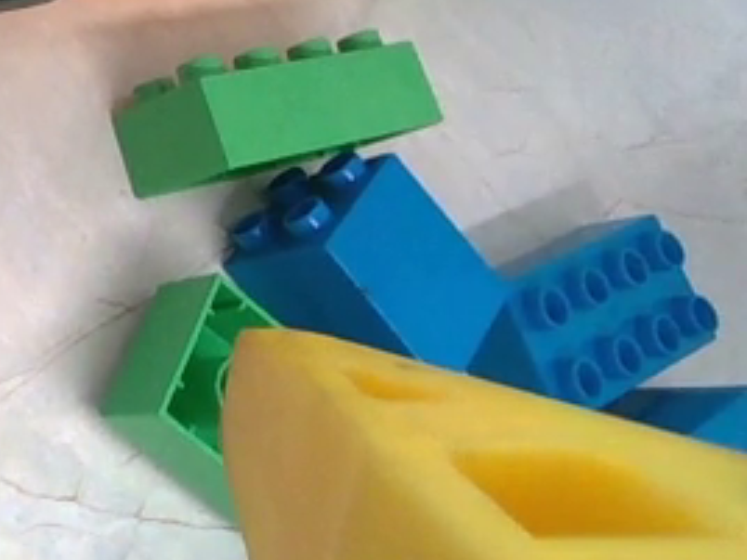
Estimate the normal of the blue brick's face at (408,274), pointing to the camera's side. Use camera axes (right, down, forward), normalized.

(0.71, -0.16, -0.69)

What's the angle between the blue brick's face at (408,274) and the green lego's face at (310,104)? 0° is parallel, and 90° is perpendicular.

1 degree.

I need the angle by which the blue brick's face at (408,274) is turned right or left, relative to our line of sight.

Right by 47 degrees.

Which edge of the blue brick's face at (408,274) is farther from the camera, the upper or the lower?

Upper.

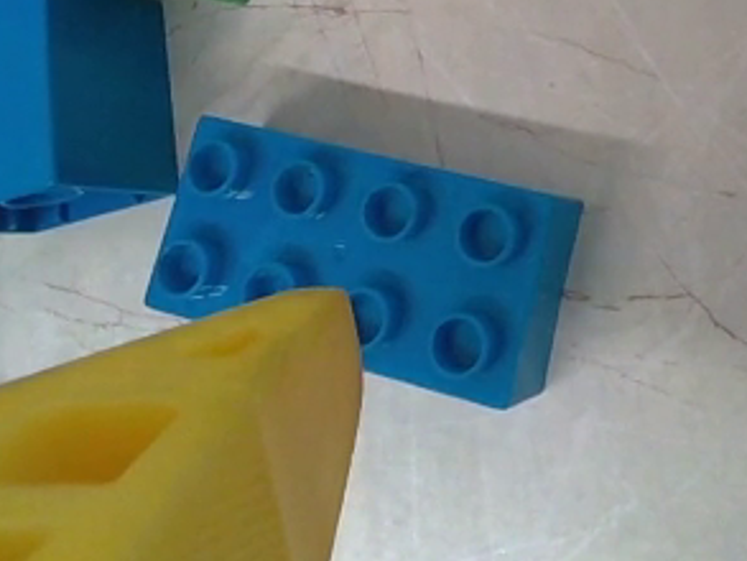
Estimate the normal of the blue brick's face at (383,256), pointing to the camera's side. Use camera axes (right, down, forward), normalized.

(-0.42, -0.04, -0.91)

